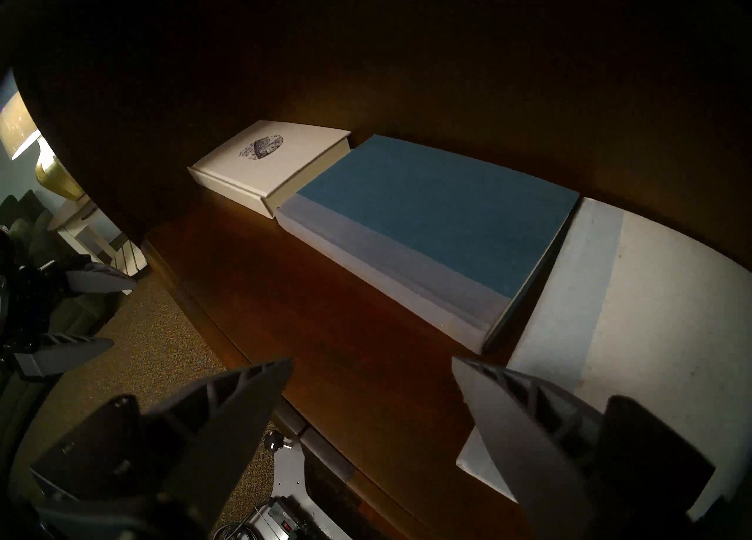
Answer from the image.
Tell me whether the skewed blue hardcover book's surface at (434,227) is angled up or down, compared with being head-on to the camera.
Up

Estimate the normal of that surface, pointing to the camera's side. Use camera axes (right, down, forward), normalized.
x=-0.21, y=-0.62, z=-0.76

